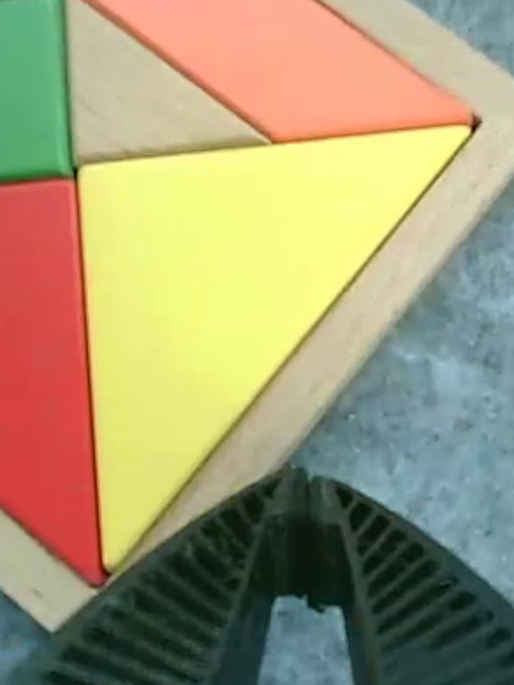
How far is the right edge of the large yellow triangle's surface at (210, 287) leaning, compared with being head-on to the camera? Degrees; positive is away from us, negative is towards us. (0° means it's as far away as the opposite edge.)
-10
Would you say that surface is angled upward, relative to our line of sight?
yes
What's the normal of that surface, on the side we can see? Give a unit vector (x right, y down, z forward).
(-0.12, -0.17, -0.98)
